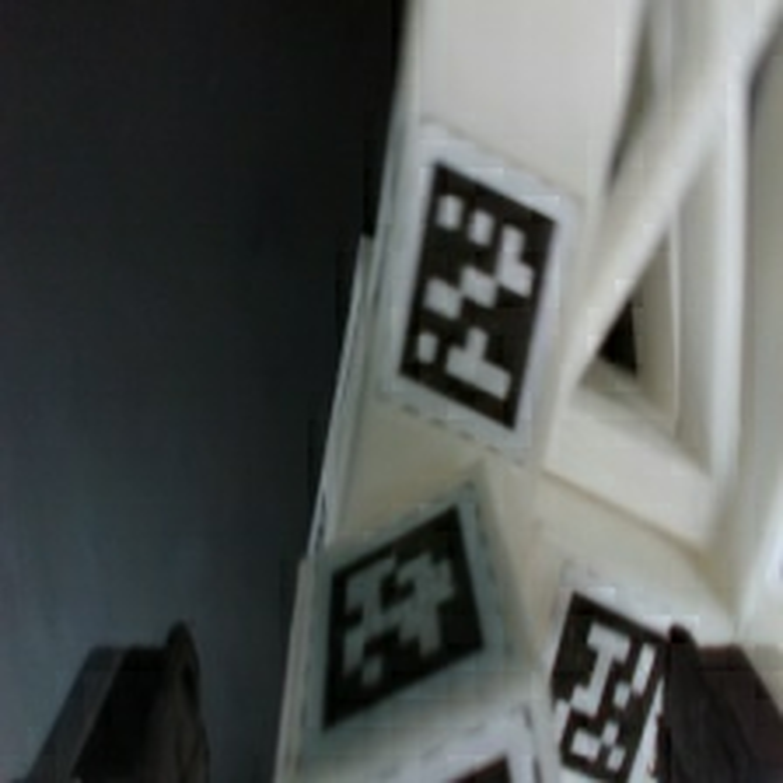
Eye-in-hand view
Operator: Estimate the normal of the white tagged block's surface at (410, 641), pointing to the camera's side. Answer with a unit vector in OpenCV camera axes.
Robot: x=-0.29, y=-0.88, z=-0.37
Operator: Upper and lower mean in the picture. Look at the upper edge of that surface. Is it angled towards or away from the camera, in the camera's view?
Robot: Away from the camera.
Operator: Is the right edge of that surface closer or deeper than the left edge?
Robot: Closer.
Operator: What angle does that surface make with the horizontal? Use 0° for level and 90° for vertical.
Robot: 89°.
